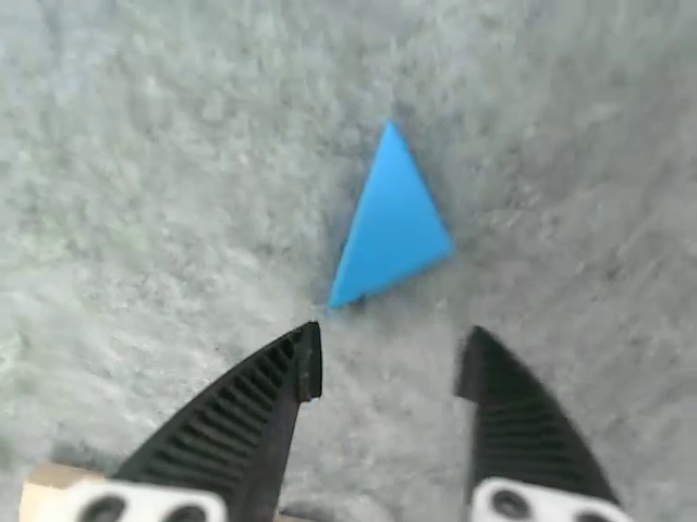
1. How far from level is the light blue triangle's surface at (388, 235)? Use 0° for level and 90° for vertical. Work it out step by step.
Normal (right, down, forward): (0.00, 0.29, -0.96)
Up: (-0.02, 0.32, -0.95)
Result: 2°
